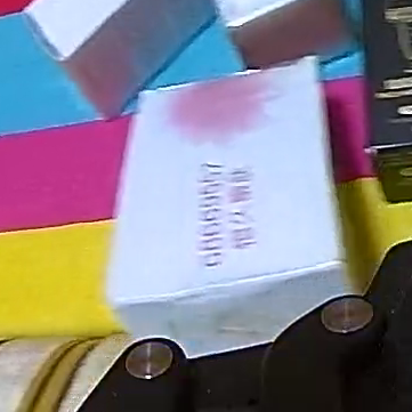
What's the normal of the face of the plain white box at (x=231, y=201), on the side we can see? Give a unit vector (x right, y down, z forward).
(-0.33, -0.69, -0.65)
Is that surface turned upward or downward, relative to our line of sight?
Upward.
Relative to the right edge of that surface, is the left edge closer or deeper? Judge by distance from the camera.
Deeper.
